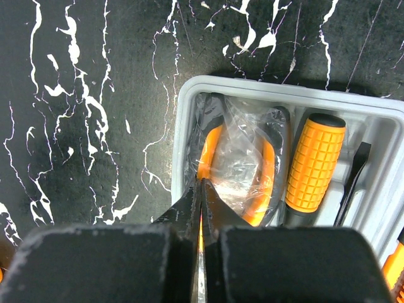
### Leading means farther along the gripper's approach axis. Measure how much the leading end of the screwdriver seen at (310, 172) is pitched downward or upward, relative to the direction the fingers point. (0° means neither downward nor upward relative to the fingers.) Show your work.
Ends: upper (328, 114); lower (292, 228)
Axis, lower to upper (right, down, forward): [0.10, -0.91, -0.39]
Fingers: [0.00, -0.76, 0.65]
Result: up by 64 degrees

